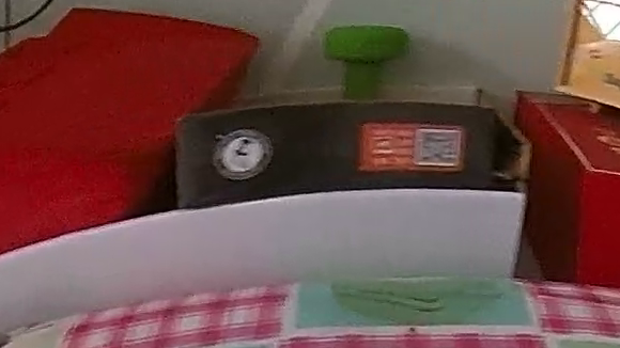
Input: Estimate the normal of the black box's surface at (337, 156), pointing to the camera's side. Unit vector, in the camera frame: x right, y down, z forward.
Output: (0.02, 0.00, -1.00)
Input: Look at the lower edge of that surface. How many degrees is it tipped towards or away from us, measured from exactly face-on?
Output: towards by 2°
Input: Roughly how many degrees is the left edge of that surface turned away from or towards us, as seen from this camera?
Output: towards by 3°
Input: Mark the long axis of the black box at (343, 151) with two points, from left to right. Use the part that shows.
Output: (171, 179) and (517, 146)
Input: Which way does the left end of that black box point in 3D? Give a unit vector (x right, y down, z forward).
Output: (-1.00, 0.09, -0.02)
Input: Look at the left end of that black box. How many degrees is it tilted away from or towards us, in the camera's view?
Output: towards by 4°
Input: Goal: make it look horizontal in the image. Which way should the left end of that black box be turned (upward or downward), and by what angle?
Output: turn it up by 5°
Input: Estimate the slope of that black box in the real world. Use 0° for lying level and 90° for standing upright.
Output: 0°
